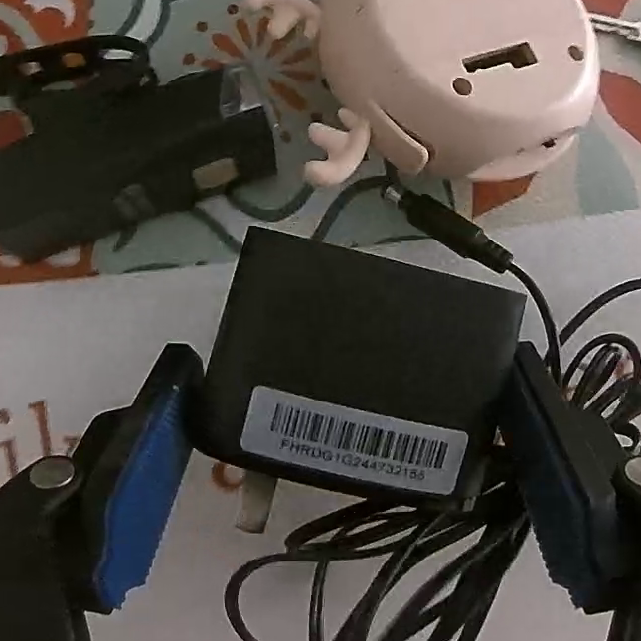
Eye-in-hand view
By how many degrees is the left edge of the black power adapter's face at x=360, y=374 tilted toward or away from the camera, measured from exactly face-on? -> 5° toward
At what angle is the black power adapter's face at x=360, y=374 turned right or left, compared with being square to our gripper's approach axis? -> 3° right
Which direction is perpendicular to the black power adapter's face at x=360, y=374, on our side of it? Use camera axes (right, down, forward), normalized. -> x=0.02, y=-0.10, z=-1.00
